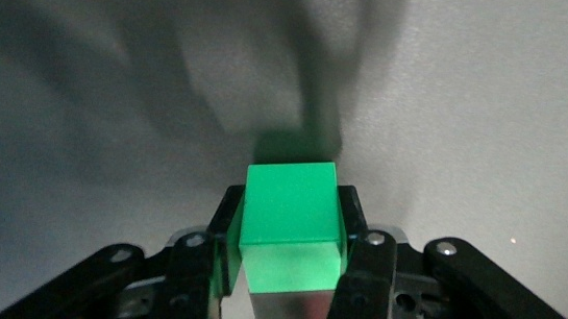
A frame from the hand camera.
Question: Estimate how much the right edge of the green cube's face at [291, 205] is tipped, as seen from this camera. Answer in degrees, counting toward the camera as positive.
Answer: 2

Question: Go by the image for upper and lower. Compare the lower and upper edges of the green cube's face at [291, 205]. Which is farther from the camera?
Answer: upper

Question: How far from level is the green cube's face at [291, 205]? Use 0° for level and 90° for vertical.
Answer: 88°

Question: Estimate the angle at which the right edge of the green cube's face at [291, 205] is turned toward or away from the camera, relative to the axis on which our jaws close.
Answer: 2° away

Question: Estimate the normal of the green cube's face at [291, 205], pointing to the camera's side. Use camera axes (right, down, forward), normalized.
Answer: (-0.04, -0.70, -0.71)

